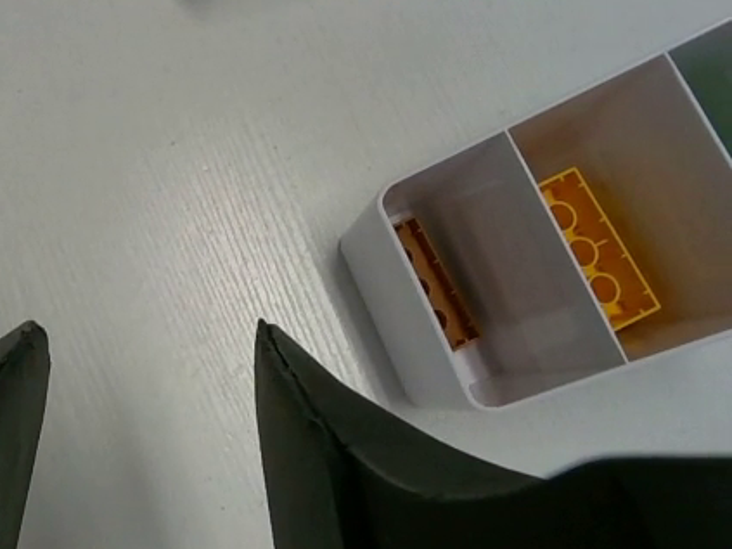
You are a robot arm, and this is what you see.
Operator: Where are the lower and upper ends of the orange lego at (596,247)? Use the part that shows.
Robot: (640,322) and (555,175)
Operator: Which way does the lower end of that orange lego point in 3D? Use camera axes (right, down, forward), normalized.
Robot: x=0.43, y=0.90, z=-0.09
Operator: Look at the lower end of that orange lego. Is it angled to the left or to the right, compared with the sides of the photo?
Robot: to the right
